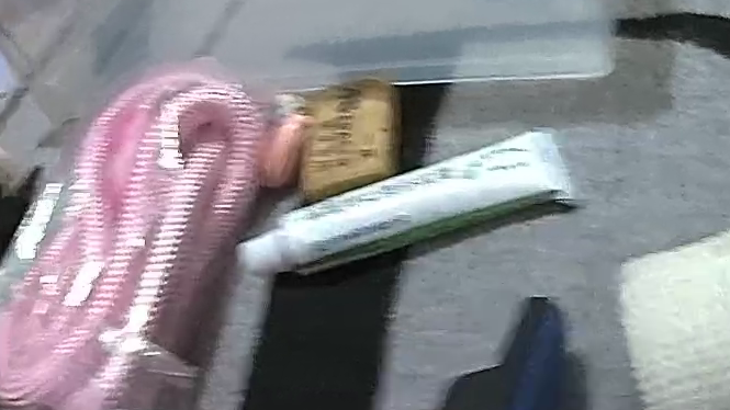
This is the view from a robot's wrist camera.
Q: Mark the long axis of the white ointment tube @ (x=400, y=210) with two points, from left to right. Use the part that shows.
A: (x=240, y=264) and (x=563, y=157)
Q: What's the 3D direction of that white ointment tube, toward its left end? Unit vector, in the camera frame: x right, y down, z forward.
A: [-0.94, 0.31, 0.17]
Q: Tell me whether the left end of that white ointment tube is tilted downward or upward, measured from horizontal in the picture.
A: Down
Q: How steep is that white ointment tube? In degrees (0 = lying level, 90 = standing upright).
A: 4 degrees
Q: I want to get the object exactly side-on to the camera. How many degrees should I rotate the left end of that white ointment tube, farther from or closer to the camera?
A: Turn it closer to the camera by 7 degrees
